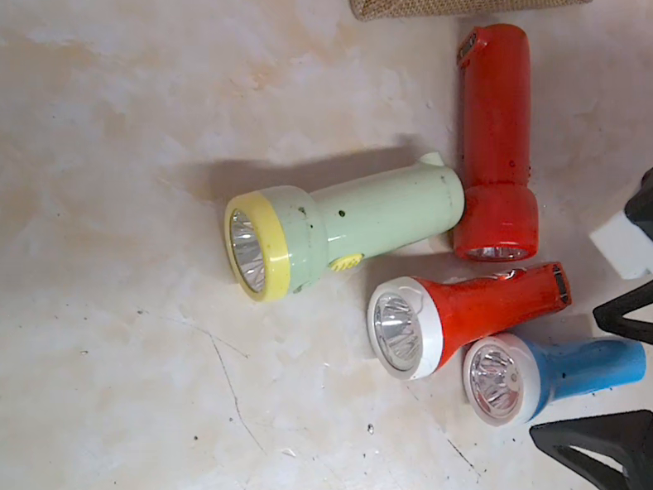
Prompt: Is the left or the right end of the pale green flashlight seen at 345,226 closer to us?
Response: the left end

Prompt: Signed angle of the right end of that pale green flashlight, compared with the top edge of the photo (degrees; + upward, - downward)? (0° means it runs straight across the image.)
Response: 19

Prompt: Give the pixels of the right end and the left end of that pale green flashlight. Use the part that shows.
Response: 463,185 and 229,266

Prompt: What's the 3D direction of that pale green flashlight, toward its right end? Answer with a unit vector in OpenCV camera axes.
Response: x=0.80, y=-0.27, z=0.54

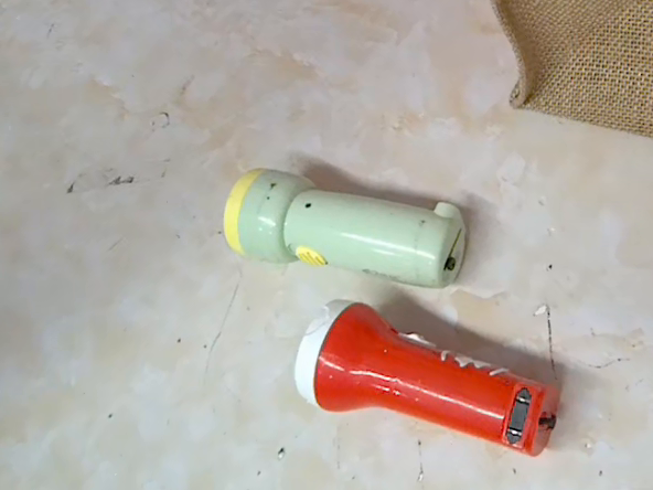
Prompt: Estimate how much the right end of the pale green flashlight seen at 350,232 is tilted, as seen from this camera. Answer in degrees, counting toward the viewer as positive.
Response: 29

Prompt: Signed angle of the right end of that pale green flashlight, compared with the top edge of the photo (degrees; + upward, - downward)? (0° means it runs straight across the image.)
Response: -12

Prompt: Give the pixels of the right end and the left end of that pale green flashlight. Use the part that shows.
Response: 463,257 and 225,206

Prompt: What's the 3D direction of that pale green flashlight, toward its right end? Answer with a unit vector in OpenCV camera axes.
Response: x=0.85, y=0.19, z=-0.50

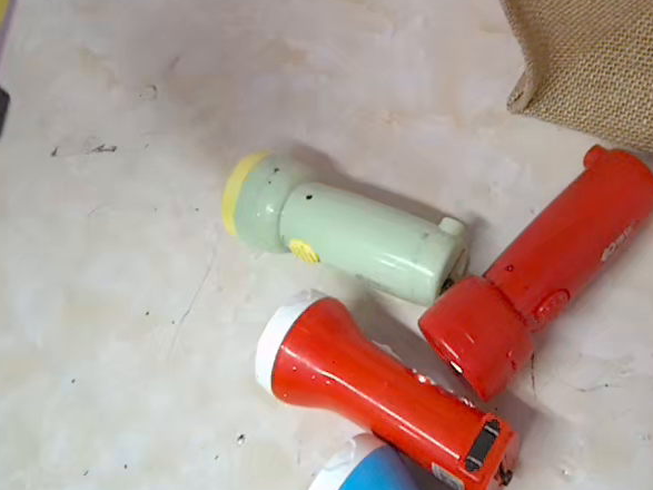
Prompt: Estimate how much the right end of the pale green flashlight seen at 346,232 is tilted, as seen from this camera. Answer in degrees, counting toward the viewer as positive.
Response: 27

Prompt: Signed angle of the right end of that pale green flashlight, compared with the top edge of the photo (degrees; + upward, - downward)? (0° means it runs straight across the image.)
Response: -21

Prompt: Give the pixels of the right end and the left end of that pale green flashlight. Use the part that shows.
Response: 461,275 and 225,187

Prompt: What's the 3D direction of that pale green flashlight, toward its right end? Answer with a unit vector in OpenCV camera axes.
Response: x=0.84, y=0.31, z=-0.45

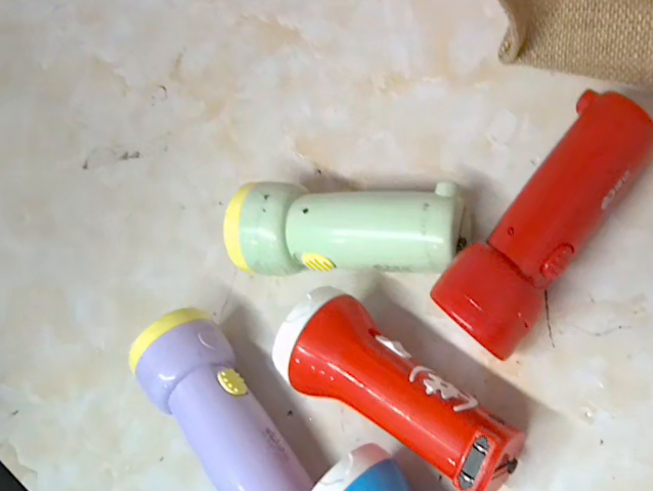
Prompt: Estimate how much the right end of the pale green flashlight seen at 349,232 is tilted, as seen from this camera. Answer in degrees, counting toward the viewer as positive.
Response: 27

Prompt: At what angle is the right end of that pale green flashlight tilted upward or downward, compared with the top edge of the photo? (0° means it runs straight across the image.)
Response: downward by 2°

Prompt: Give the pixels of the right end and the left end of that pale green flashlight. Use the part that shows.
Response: 466,236 and 223,229

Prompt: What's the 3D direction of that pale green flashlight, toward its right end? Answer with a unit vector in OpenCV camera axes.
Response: x=0.88, y=0.03, z=-0.47

